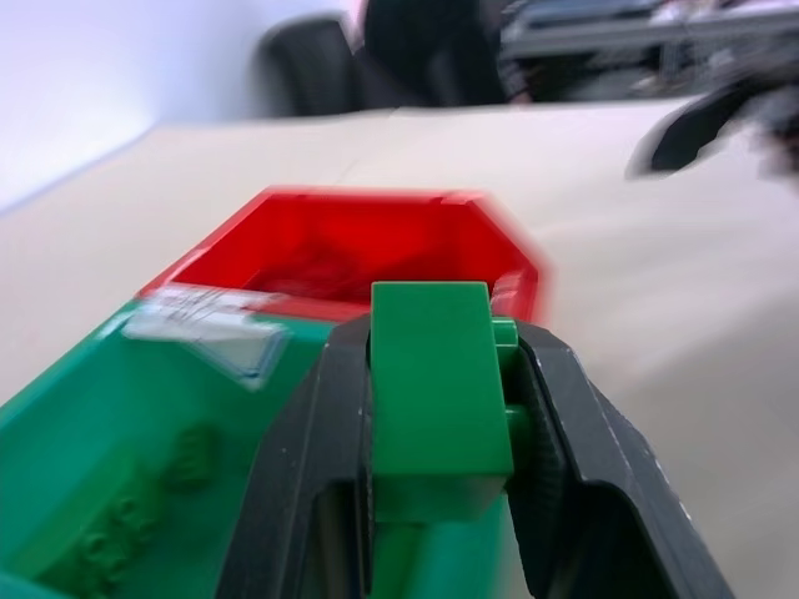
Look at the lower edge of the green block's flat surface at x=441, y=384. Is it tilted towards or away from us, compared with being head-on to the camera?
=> towards us
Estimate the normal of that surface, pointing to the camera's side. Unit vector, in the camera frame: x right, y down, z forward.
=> x=-0.03, y=-0.54, z=-0.84
